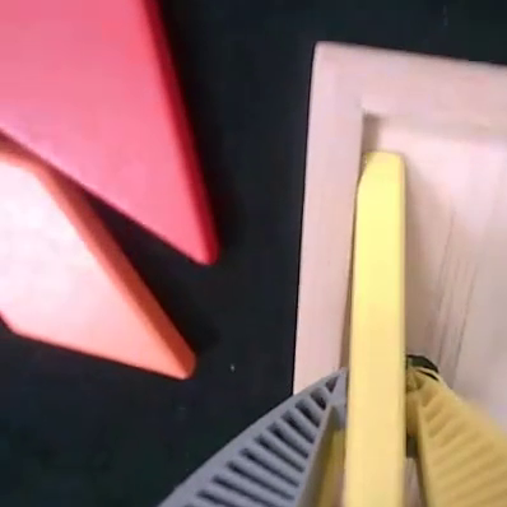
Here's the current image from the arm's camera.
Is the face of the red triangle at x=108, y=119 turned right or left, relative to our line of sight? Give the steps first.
Normal (right, down, forward): x=-0.23, y=0.31, z=-0.92
Result: Left

